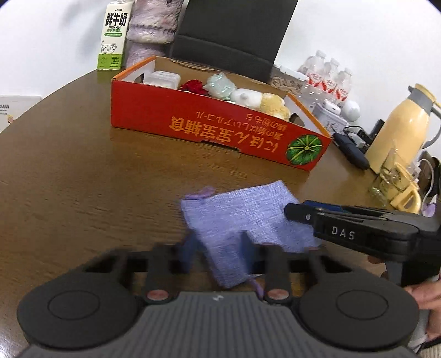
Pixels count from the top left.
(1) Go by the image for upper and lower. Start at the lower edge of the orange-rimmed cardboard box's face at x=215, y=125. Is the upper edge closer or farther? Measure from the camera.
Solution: closer
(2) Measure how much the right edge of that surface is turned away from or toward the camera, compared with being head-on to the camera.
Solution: 1° away
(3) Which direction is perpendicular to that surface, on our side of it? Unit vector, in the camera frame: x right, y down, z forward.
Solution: [0.03, 0.70, -0.71]
